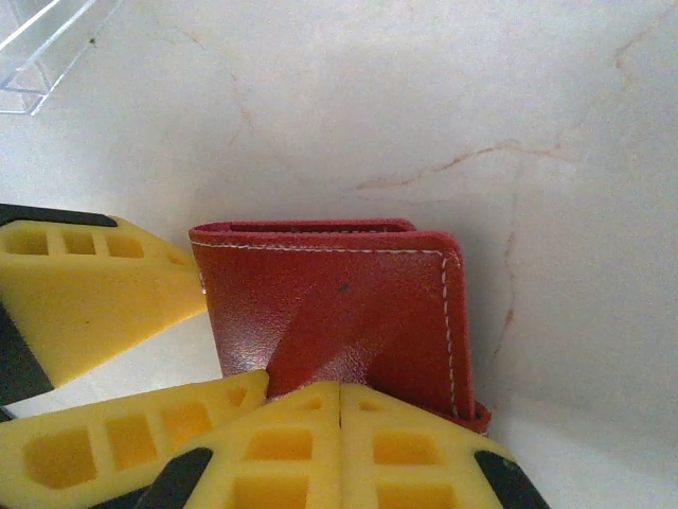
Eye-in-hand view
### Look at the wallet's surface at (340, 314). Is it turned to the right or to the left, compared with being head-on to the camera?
left

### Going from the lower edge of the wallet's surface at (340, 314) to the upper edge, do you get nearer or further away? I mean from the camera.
nearer

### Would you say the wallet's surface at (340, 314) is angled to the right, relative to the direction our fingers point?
no

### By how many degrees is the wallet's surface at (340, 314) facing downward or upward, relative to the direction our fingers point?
6 degrees up

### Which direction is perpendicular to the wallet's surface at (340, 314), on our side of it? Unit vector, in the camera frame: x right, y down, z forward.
[-0.56, 0.29, -0.78]

